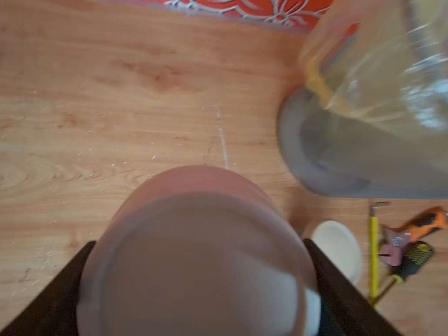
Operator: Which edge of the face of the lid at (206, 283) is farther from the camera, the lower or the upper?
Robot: The lower edge
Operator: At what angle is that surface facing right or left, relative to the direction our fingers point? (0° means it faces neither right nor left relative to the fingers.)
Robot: Right by 3°
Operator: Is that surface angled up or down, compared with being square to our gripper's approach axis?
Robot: Up
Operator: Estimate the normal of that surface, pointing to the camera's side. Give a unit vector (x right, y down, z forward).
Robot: x=0.16, y=0.22, z=-0.96
